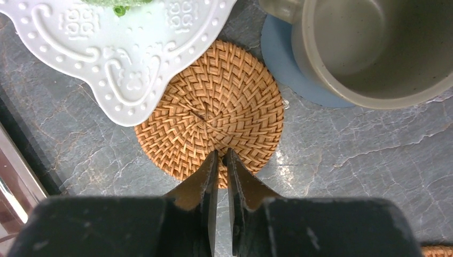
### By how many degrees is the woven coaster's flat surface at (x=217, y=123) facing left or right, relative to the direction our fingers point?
7° left

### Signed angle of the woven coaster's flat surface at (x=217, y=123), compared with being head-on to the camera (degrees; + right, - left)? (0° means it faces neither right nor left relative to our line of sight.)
-7

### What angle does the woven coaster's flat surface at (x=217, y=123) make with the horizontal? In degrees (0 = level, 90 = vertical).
2°

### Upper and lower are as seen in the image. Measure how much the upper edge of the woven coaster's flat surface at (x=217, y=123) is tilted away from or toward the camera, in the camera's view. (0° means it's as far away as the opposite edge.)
11° toward

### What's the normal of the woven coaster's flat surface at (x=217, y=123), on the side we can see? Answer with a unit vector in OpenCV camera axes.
(-0.09, 0.21, -0.97)

